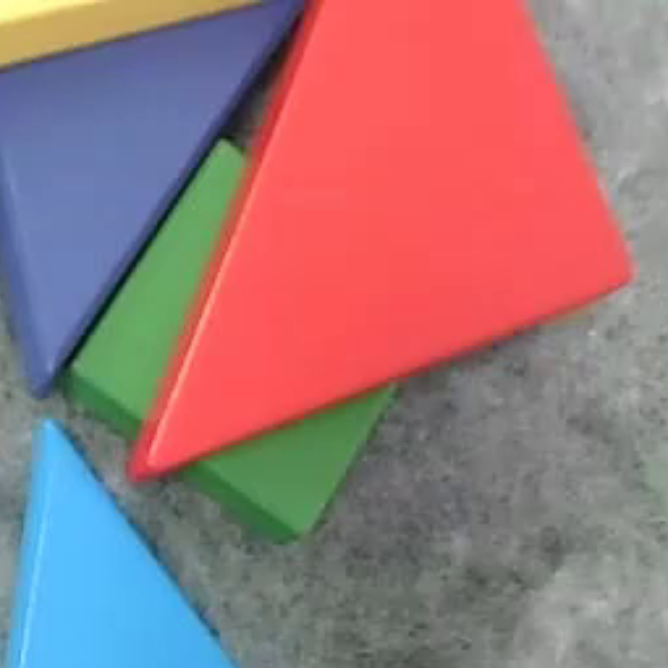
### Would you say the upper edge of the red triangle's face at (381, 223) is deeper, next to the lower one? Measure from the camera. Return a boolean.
true

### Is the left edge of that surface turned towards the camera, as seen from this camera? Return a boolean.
true

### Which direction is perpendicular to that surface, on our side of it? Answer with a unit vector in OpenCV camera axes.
(0.44, -0.30, -0.85)

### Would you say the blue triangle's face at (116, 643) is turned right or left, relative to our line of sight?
right

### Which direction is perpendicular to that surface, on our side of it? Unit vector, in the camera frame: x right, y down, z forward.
(0.33, -0.20, -0.92)

